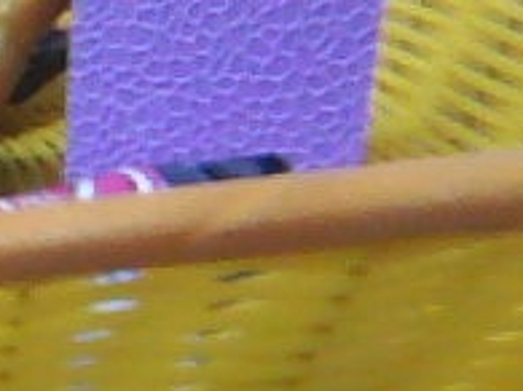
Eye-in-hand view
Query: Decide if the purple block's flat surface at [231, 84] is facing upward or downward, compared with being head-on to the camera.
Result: Downward
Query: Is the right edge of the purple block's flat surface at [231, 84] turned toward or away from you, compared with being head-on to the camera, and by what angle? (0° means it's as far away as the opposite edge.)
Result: Toward me by 2 degrees
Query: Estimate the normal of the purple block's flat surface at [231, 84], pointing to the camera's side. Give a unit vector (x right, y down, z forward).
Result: (-0.01, 0.32, -0.95)
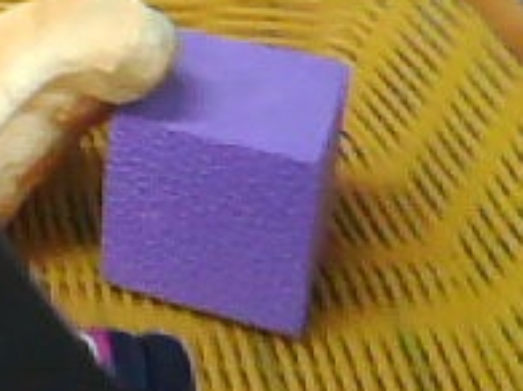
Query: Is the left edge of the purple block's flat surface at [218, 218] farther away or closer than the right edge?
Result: Farther away
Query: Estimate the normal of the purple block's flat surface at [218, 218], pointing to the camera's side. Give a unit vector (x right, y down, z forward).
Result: (-0.19, 0.50, -0.84)
